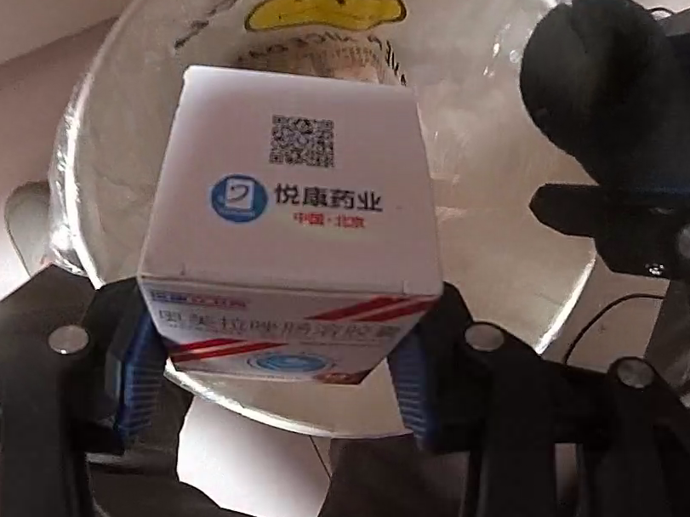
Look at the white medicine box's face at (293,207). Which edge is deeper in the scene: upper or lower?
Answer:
the upper edge
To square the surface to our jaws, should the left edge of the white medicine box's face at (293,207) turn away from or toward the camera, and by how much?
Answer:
turn it away from the camera by 5°
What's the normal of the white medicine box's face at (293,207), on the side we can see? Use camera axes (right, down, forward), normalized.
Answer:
[0.20, -0.42, -0.88]
